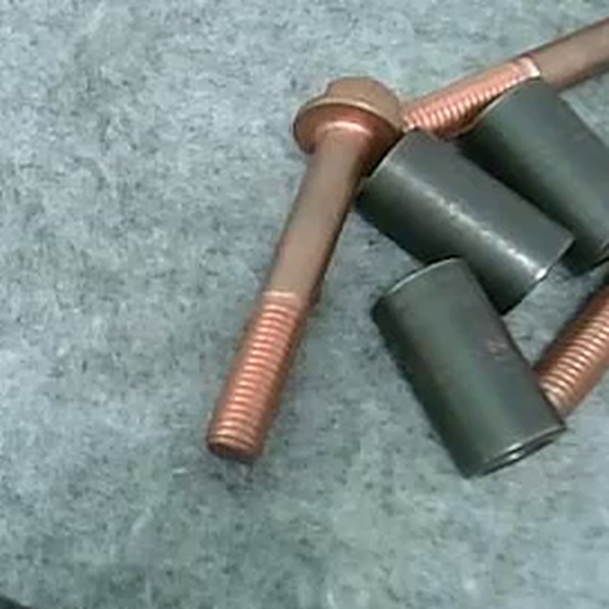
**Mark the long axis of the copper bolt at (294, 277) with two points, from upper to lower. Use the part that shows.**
(364, 77) and (230, 459)

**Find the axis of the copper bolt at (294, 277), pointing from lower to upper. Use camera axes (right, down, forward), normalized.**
x=0.26, y=-0.82, z=0.50

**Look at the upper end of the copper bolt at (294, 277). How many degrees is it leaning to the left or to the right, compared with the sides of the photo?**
To the right by 19 degrees

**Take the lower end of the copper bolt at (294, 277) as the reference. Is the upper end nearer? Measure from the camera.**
No

